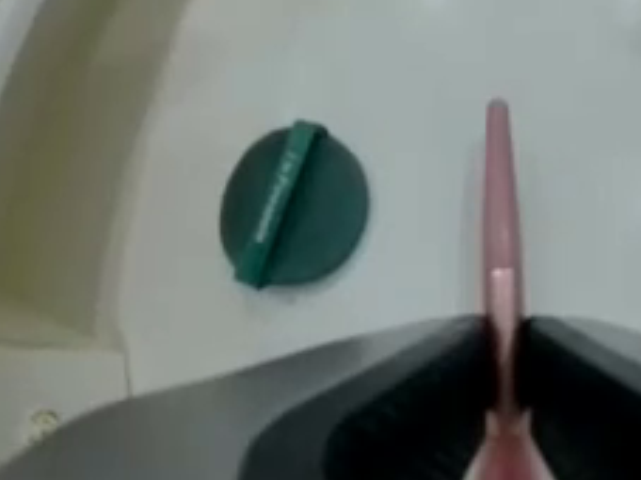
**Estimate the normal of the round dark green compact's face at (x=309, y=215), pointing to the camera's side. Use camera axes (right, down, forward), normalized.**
(-0.26, -0.08, -0.96)

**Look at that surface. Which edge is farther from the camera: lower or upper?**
upper

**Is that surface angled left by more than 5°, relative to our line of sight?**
yes

